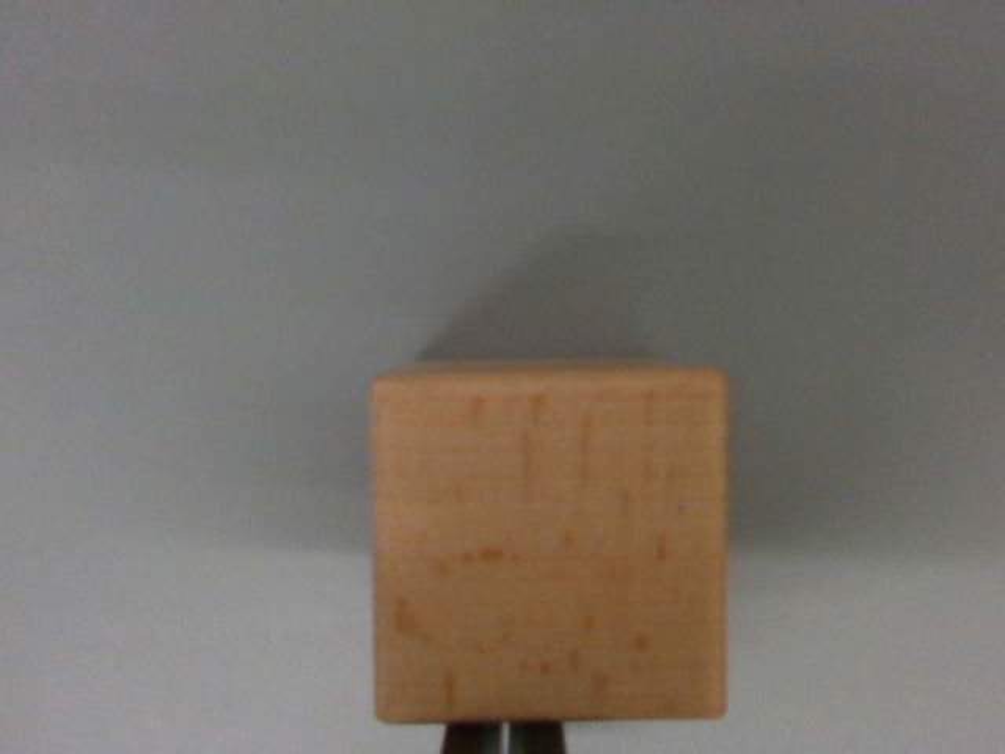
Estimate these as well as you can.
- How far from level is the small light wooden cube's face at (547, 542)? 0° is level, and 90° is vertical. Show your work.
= Normal (right, down, forward): [-0.04, 0.05, -1.00]
Up: [0.00, 0.06, -1.00]
Result: 2°
